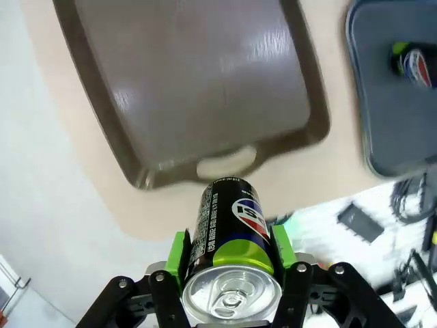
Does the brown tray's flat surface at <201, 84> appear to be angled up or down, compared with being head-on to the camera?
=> down
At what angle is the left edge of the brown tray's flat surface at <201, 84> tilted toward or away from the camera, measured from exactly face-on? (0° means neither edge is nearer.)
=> 10 degrees away from the camera
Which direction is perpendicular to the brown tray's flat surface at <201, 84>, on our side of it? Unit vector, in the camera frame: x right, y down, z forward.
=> [-0.10, 0.45, -0.89]
